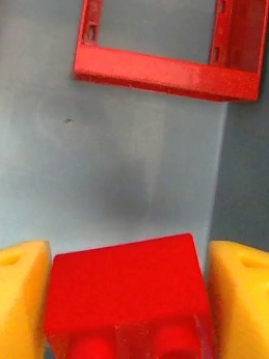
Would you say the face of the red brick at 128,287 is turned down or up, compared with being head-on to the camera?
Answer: Up
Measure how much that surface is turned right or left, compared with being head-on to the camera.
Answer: Left by 11 degrees
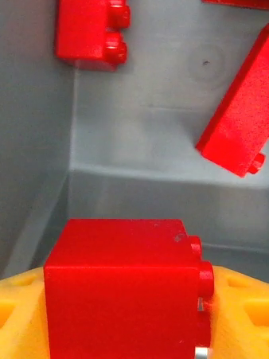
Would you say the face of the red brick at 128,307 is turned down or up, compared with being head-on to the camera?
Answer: Down
